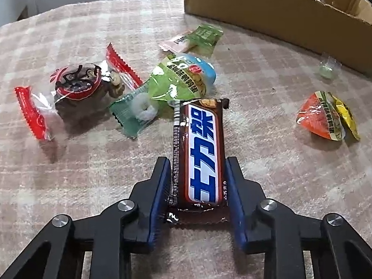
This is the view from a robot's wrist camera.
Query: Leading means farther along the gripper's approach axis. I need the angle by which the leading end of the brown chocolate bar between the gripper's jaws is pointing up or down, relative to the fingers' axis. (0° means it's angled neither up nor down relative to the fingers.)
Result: Up by 44 degrees.
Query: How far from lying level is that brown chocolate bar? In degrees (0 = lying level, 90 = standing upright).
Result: 8 degrees.
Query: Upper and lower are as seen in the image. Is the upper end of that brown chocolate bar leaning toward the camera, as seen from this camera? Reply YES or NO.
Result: NO
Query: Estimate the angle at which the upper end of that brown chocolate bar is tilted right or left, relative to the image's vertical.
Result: Left by 3 degrees.
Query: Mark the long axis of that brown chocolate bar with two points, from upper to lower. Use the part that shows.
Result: column 195, row 99 and column 202, row 223
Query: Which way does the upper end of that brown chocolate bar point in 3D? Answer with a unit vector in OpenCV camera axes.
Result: (-0.03, -0.93, 0.37)
